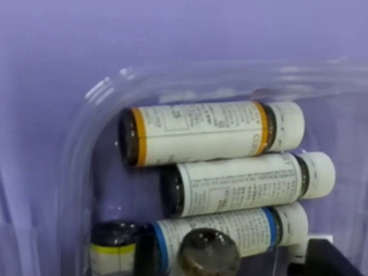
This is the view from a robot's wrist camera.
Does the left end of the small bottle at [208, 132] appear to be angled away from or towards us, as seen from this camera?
Towards us.

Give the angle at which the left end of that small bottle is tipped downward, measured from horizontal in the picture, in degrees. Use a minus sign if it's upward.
4

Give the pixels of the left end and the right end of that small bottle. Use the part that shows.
[118, 139] and [304, 124]

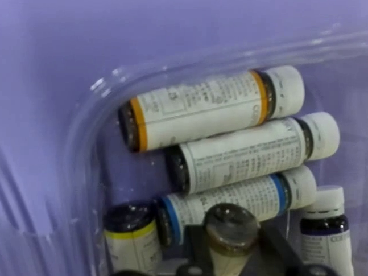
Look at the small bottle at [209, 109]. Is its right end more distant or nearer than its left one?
More distant.

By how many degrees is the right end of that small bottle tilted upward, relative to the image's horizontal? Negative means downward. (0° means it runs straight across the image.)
13

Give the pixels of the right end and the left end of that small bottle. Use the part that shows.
[304, 87] and [120, 129]

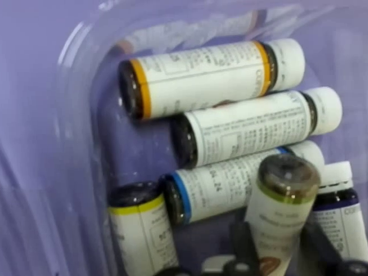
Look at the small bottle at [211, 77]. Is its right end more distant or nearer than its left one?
More distant.

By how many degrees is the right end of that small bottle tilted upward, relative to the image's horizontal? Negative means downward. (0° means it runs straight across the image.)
10

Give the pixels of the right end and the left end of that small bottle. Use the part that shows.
[304, 61] and [120, 93]

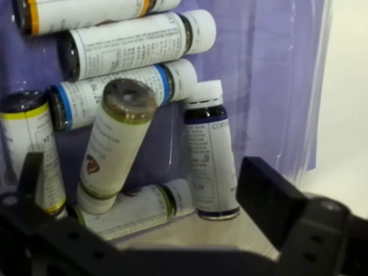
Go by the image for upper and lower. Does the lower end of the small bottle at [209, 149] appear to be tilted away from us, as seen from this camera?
Yes.

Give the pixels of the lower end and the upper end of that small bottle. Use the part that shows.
[218, 219] and [200, 82]

